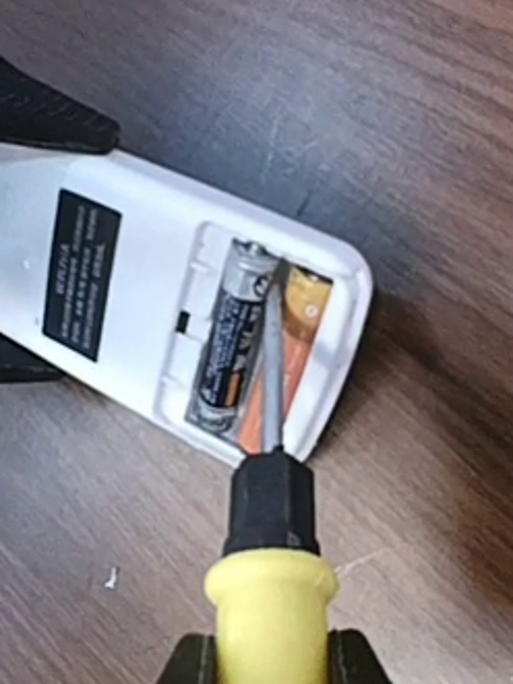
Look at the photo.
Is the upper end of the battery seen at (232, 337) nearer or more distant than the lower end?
Nearer.

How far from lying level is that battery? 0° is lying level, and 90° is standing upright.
22 degrees.

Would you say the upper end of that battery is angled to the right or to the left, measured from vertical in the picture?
Right.

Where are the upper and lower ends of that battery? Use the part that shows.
(256, 243) and (208, 430)

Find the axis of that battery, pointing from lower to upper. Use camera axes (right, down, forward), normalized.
[0.24, -0.86, -0.45]

